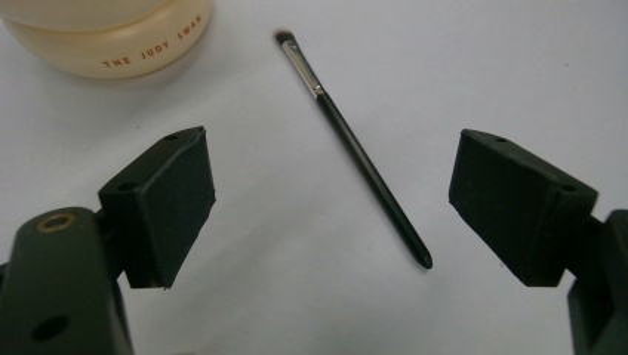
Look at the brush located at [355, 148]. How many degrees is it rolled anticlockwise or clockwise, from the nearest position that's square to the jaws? 34° anticlockwise
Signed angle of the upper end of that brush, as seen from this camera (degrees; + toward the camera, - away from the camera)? -20
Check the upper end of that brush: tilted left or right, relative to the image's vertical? left
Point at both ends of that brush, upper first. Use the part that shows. [278, 29] and [431, 268]
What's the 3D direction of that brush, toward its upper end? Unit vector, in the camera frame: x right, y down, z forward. (-0.48, -0.83, 0.28)
